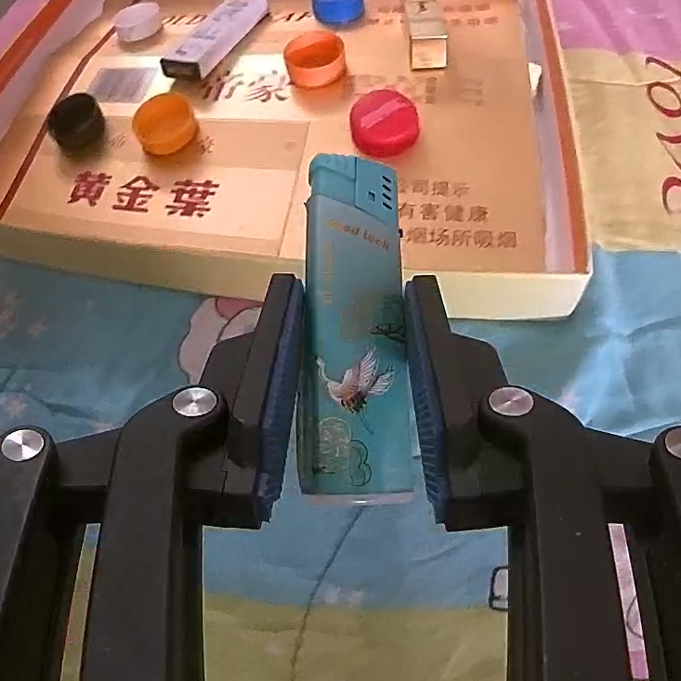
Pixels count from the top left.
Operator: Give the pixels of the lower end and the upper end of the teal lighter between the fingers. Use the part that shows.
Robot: (357, 501) and (354, 154)
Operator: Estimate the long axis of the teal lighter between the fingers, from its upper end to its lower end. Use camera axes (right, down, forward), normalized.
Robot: x=0.00, y=0.97, z=-0.25
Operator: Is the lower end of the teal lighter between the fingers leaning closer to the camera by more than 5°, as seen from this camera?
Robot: Yep.
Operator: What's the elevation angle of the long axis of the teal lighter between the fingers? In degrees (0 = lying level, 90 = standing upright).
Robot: 10°.
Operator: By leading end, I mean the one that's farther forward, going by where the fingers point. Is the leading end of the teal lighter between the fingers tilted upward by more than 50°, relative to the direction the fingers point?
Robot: Nope.
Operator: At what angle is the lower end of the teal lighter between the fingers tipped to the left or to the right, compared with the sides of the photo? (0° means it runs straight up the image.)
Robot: Right by 1°.
